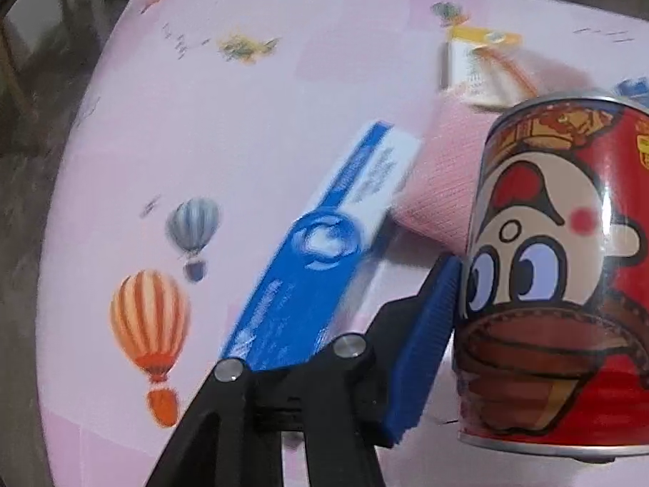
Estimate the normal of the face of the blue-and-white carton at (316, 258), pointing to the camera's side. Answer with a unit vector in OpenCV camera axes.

[-0.10, -0.53, -0.84]

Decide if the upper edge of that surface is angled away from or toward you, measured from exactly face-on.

away

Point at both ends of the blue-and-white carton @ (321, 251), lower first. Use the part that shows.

(254, 380) and (401, 126)

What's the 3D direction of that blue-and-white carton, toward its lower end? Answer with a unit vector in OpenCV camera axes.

[-0.49, 0.76, -0.43]

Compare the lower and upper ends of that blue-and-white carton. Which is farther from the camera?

upper

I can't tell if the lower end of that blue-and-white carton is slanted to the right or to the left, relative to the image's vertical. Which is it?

left

